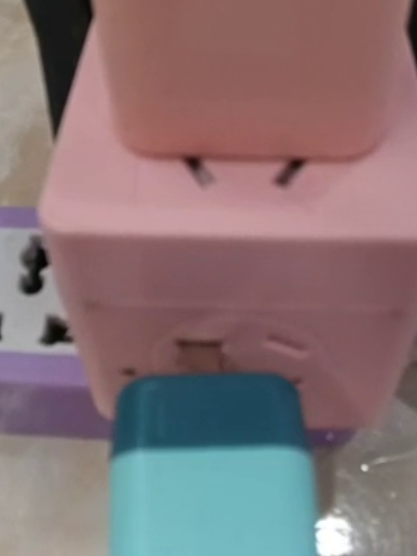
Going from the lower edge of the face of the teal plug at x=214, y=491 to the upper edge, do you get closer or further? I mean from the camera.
further
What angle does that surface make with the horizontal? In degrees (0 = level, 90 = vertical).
3 degrees
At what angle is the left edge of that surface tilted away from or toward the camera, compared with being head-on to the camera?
toward by 2 degrees
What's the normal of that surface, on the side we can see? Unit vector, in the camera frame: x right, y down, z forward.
x=0.03, y=-0.59, z=-0.81
